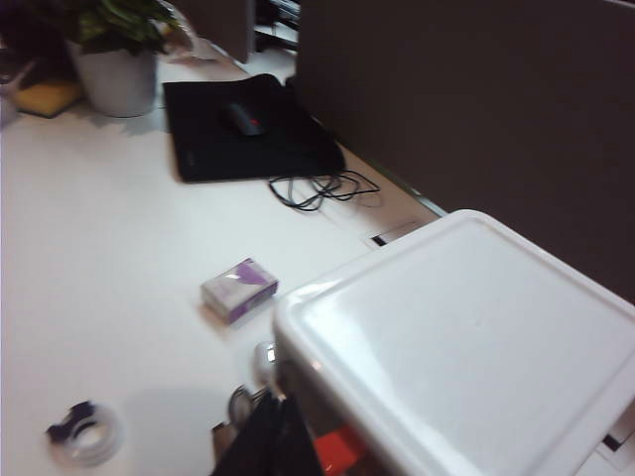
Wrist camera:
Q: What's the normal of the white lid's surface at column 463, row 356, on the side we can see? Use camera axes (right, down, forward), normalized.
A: [0.13, -0.74, -0.66]
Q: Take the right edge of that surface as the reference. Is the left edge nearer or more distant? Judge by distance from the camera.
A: Nearer
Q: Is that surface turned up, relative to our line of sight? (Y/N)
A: Y
